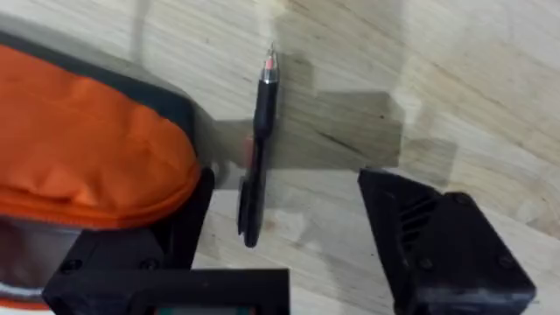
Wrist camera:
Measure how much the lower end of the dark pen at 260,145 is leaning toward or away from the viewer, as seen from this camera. Away from the viewer by 31°
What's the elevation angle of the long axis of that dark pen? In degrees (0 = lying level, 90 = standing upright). 1°
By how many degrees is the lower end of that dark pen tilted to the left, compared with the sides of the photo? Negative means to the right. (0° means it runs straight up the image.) 8
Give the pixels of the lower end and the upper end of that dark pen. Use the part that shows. 245,246 and 275,43
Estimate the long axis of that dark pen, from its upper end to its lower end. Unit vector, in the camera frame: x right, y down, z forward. x=-0.16, y=0.86, z=0.49
